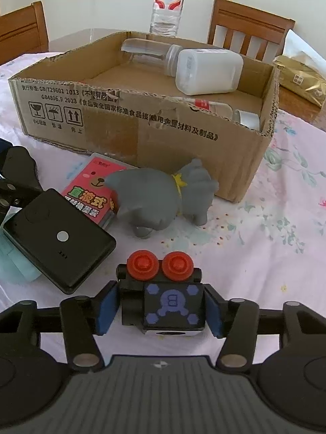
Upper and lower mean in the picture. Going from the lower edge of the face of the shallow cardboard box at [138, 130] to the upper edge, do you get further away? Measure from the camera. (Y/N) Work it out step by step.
Normal (right, down, forward): (-0.38, 0.72, -0.58)
Result: N
